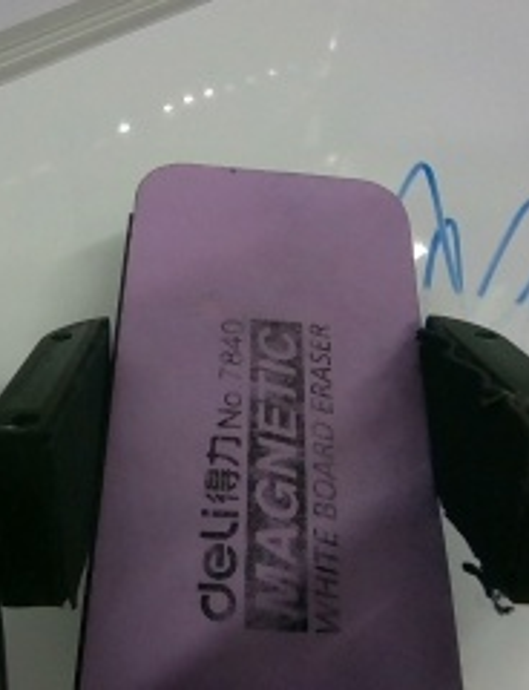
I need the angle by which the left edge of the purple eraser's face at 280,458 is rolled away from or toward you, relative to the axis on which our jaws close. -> 4° toward me.
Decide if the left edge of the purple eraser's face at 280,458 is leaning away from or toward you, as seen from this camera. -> Toward me.
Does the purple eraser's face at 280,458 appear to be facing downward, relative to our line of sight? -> No.
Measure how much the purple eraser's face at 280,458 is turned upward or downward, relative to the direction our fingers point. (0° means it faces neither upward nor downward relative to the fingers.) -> 44° upward.
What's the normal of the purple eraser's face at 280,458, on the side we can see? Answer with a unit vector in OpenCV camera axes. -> [0.15, -0.42, -0.89]
